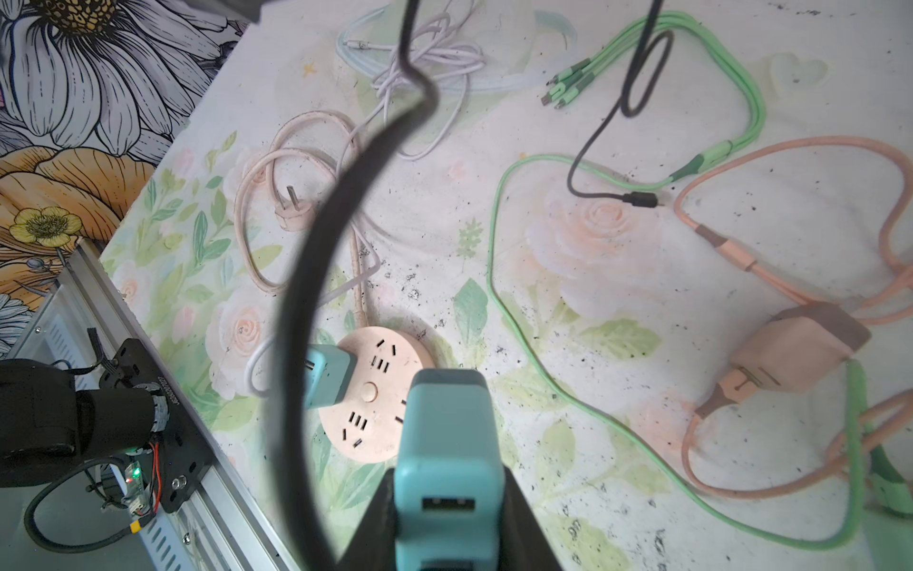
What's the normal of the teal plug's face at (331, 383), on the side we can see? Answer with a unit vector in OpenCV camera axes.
[0.90, 0.30, -0.30]

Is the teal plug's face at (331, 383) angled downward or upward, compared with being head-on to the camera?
Down.

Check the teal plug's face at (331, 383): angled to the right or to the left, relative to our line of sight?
Right.

